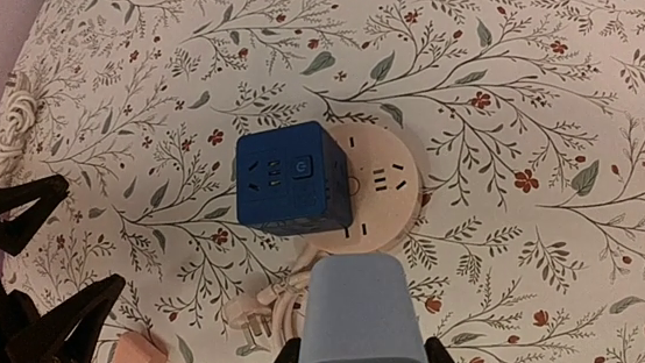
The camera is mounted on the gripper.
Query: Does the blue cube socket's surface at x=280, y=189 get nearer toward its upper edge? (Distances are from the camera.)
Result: No.
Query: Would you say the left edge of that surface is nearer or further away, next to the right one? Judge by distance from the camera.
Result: Further away.
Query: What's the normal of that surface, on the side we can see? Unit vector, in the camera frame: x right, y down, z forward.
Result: [-0.32, -0.24, -0.92]
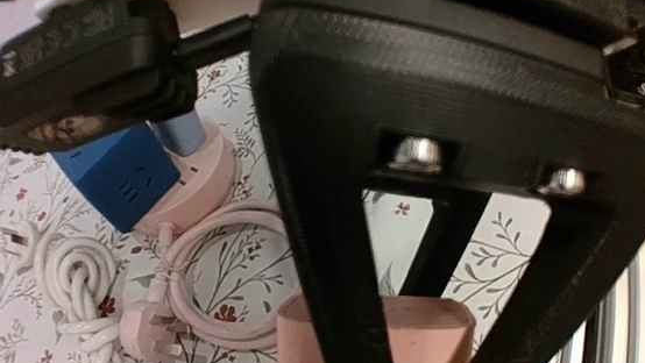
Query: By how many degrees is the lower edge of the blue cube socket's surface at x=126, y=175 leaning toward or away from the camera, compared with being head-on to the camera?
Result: 26 degrees away.
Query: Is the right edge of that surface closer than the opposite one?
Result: No.
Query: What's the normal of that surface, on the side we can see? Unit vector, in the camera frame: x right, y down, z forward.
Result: [0.78, 0.40, -0.48]
